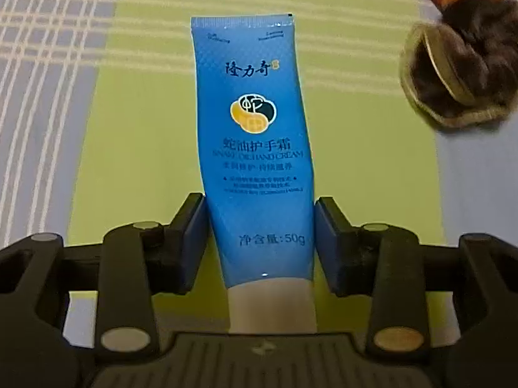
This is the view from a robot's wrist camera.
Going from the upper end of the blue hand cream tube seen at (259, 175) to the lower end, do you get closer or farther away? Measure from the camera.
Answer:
Closer.
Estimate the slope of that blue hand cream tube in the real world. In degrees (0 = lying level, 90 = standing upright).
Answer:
6°.
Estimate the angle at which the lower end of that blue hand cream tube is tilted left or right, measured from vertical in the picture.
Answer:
5° right.
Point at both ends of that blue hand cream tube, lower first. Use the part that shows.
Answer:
(274, 336) and (245, 13)
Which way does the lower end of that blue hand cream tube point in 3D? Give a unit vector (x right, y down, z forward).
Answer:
(0.09, 0.99, -0.09)
